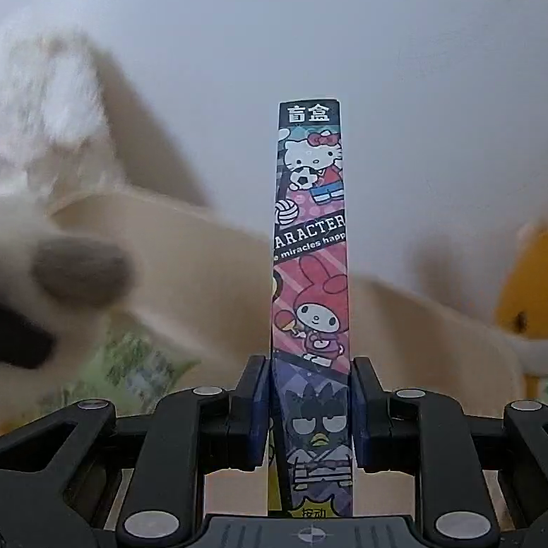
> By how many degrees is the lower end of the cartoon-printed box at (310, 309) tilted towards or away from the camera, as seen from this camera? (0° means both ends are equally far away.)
towards the camera by 19°
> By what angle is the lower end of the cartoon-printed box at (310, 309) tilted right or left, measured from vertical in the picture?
right by 1°
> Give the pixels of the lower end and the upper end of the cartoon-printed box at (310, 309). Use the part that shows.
(315, 518) and (306, 99)
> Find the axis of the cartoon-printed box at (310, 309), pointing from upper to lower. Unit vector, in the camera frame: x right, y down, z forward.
(0.00, 0.94, -0.34)
